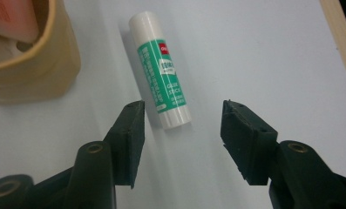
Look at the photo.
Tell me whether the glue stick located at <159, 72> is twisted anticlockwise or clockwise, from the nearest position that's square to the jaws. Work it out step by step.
Ends: upper <140, 13>; lower <177, 125>
Axis, lower to upper (right, down, forward): x=-0.31, y=-0.95, z=0.06
Fingers: x=-0.04, y=-0.31, z=0.95
Result: anticlockwise

